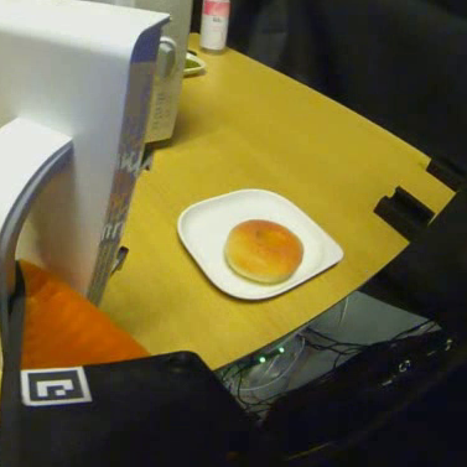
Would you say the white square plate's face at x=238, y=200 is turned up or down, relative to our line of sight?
up
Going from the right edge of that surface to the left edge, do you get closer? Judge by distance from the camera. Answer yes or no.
yes
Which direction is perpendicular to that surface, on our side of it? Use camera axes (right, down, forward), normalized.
[0.29, -0.66, -0.69]
